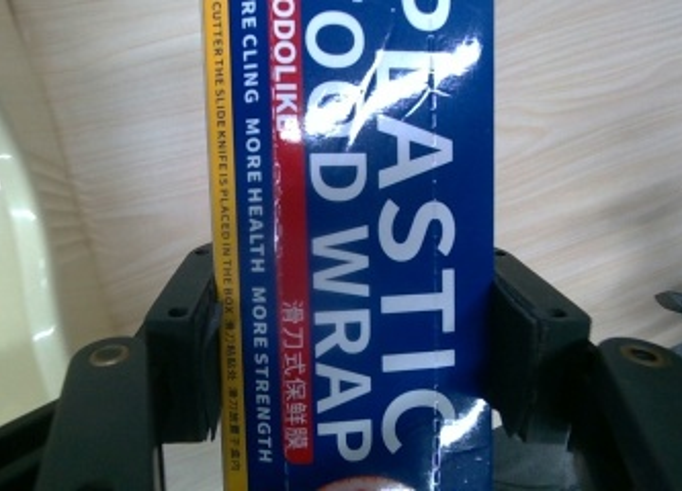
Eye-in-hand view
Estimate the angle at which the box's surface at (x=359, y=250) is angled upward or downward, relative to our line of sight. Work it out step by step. Normal (right, down, forward): [0.17, 0.07, -0.98]
Result: 5° down
